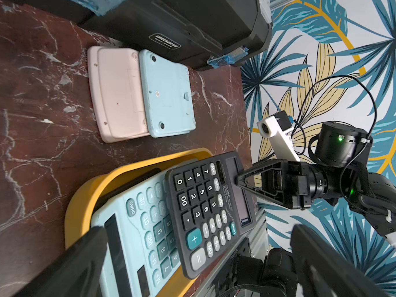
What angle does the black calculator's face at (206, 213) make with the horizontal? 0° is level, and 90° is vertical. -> 16°.
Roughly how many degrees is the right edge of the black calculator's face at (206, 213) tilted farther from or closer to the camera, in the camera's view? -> Farther by 44°.
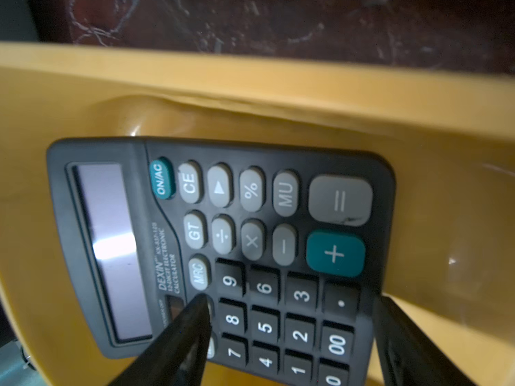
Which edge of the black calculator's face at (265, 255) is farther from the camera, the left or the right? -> Left.
